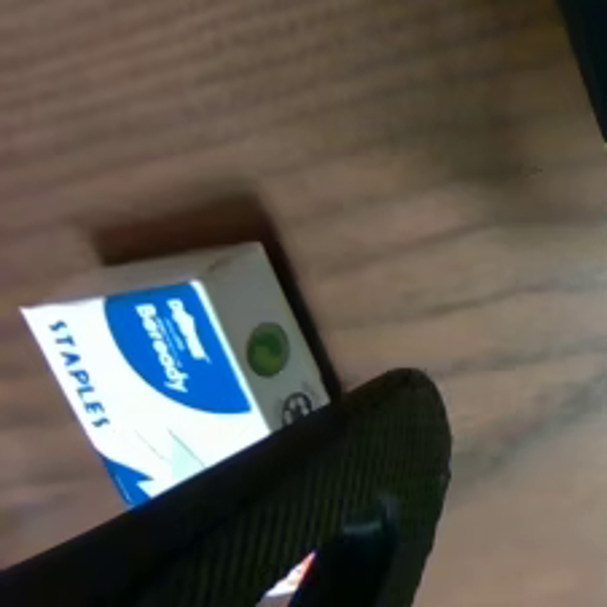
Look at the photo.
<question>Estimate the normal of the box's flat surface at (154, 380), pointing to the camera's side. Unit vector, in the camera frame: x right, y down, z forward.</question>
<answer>[-0.57, 0.43, -0.70]</answer>
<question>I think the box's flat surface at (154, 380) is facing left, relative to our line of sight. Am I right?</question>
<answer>Yes.</answer>
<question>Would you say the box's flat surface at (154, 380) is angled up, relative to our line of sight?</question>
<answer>No.</answer>
